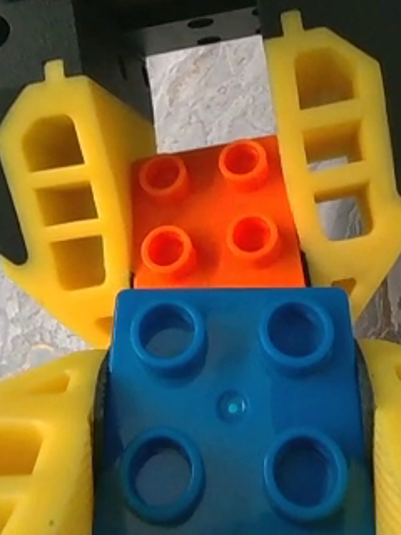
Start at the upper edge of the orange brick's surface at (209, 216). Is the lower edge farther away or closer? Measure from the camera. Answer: Closer.
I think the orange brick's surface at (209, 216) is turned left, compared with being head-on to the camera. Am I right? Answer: Yep.
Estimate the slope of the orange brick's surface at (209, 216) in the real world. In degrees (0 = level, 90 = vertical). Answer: 10 degrees.
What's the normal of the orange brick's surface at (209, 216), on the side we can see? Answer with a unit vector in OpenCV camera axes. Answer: x=-0.19, y=-0.33, z=-0.93
